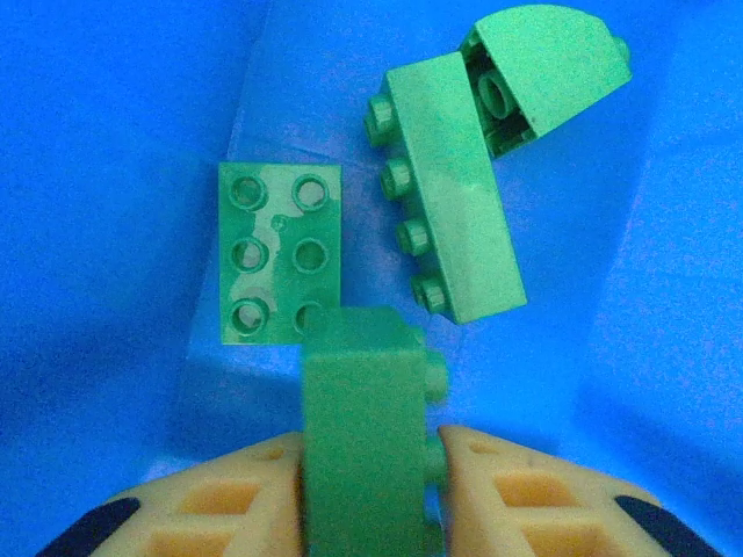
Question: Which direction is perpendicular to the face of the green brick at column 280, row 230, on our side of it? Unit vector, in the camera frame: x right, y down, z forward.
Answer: [0.09, 0.09, -0.99]

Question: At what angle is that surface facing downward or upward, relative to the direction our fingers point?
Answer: 20° up.

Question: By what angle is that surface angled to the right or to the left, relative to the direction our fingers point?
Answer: 6° right.

